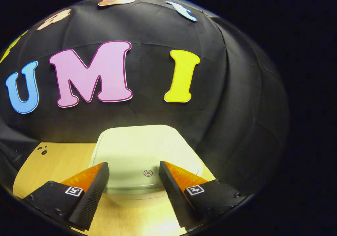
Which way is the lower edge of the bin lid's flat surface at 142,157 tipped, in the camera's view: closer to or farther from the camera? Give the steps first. Normal (right, down, forward): (0.10, -0.91, -0.41)
Result: closer
